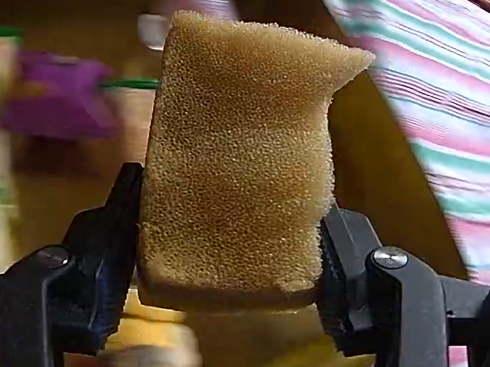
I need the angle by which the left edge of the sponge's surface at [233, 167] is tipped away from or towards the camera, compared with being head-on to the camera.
1° towards
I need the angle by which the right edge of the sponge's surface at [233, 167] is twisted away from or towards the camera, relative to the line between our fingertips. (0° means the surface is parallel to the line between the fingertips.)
2° towards
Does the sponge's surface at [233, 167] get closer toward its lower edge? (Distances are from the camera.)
yes
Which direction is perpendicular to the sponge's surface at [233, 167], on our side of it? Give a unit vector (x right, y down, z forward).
[0.04, -0.40, -0.92]
